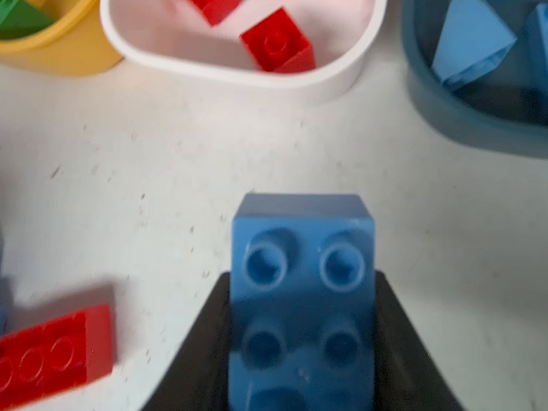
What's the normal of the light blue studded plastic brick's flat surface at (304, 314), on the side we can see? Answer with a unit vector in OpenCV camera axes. x=-0.09, y=0.21, z=-0.97
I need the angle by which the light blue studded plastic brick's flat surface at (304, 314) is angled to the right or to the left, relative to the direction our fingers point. 2° left.
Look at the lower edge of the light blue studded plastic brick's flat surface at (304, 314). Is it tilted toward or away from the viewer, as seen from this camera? Away.
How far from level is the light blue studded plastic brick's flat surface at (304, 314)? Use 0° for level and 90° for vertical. 20°.
